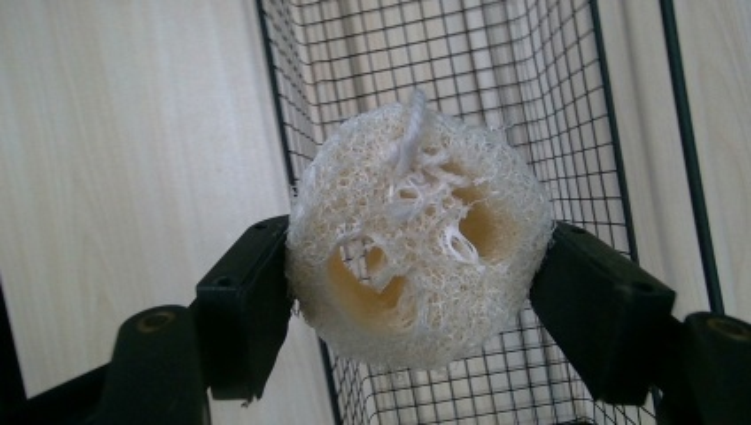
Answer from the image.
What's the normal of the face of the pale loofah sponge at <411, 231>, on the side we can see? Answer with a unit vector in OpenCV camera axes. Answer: [0.10, 0.15, -0.98]
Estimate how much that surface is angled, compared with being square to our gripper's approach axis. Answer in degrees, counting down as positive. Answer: -9
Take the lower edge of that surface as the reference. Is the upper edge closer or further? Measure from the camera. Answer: closer
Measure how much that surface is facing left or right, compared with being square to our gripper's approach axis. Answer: right by 5°
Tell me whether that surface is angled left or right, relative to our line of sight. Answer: right
